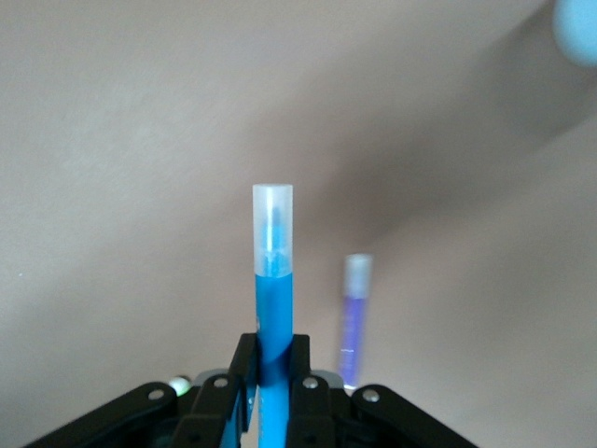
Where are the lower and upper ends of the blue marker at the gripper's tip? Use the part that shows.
(275, 447) and (273, 184)
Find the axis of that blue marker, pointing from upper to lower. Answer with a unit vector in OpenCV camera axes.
(0.00, 1.00, 0.10)
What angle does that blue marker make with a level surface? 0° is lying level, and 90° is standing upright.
12 degrees
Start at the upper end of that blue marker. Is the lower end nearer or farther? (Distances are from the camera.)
farther
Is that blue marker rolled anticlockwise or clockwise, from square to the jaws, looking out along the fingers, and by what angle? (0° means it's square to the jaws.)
clockwise by 1 degree
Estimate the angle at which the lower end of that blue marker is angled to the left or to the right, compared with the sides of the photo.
0 degrees
